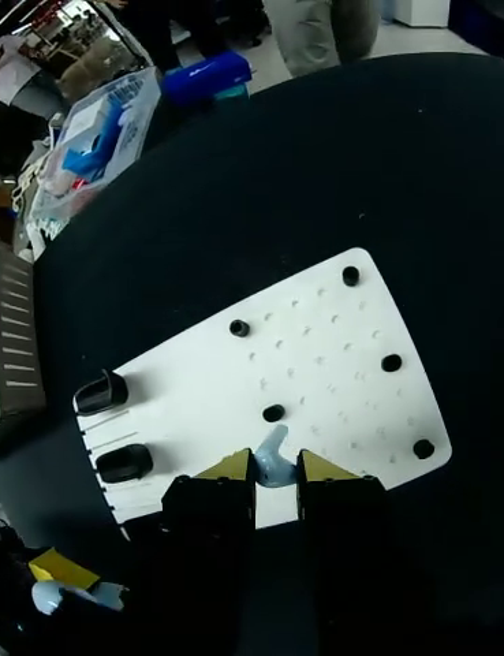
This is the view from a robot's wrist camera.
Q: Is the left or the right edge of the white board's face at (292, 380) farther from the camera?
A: The left edge.
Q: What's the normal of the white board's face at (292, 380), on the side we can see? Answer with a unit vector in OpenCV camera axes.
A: [-0.33, -0.13, -0.94]
